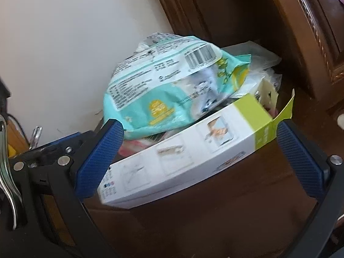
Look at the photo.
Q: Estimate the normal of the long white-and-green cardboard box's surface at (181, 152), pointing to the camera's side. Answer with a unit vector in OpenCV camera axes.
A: [-0.34, -0.40, -0.85]
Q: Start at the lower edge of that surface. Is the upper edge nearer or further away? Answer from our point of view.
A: further away
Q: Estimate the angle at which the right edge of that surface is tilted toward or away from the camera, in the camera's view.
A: toward the camera by 18°
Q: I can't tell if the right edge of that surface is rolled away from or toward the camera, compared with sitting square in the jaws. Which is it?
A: toward the camera
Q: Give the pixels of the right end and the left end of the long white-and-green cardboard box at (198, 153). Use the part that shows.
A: (290, 93) and (98, 197)
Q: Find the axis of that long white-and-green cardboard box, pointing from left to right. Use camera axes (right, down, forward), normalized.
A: [0.87, -0.48, -0.13]
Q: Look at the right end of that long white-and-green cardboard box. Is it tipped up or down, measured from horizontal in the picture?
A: up
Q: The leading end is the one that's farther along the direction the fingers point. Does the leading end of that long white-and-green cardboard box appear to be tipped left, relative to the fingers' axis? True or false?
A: false
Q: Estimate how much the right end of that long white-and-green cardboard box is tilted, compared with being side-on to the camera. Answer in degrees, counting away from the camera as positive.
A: -6
